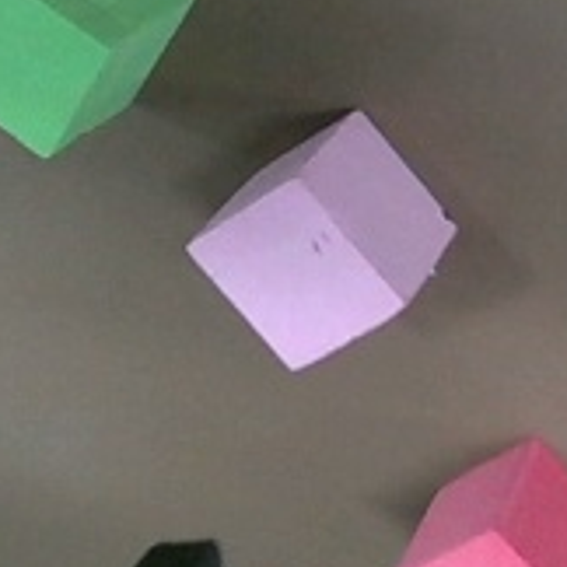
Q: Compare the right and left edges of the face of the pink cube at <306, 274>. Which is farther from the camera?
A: The left edge
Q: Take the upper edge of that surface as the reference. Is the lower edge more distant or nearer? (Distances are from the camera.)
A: More distant
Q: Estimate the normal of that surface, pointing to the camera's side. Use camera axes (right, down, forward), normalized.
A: (-0.42, 0.49, -0.76)
